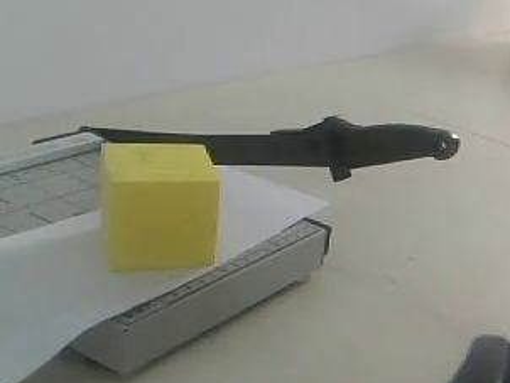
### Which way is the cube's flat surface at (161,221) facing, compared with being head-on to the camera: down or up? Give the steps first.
Normal (right, down, forward): (0.14, 0.43, -0.89)
Result: Down

